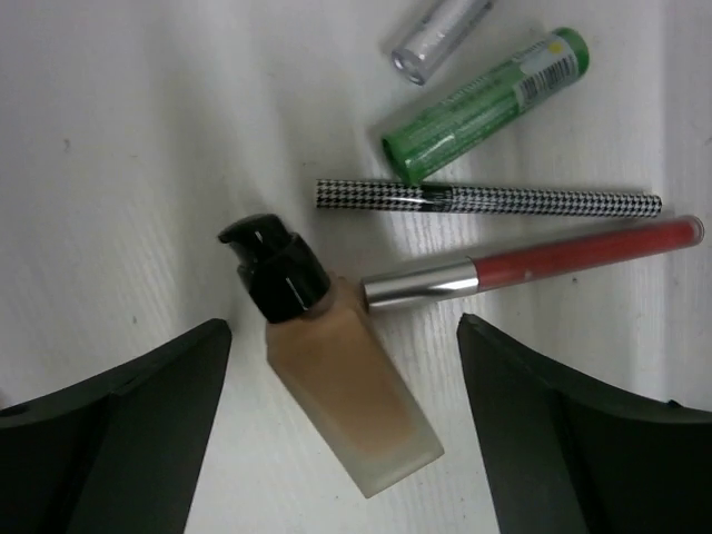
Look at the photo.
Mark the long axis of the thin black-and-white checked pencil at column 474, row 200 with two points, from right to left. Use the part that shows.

column 662, row 207 and column 316, row 194

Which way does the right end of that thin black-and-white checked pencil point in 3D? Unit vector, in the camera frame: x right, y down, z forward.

x=0.98, y=0.00, z=0.22

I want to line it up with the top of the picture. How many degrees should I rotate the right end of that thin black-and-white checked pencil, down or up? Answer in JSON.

{"turn": "up", "degrees": 2}

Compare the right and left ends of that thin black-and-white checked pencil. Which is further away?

right

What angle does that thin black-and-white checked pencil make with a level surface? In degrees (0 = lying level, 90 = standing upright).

2 degrees

